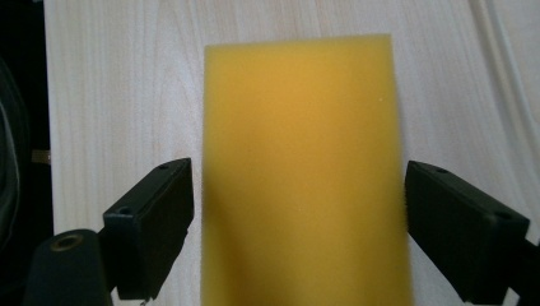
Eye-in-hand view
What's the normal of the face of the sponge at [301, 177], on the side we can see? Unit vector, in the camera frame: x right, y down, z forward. [-0.09, -0.15, -0.98]
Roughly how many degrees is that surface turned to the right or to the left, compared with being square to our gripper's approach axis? left by 7°
